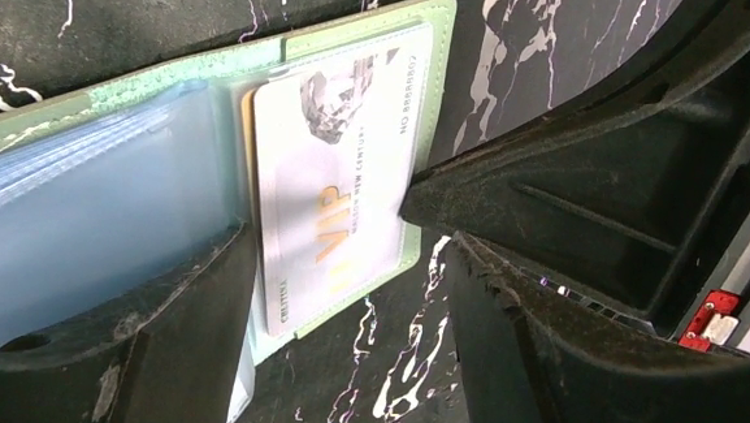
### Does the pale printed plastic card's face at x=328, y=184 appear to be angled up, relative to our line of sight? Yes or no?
No

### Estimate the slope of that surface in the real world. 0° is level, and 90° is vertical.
2 deg

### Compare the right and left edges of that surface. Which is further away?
Right

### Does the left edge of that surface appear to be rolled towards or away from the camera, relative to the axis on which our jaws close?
Towards

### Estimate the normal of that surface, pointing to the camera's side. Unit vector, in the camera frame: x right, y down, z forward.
[0.67, 0.45, -0.59]

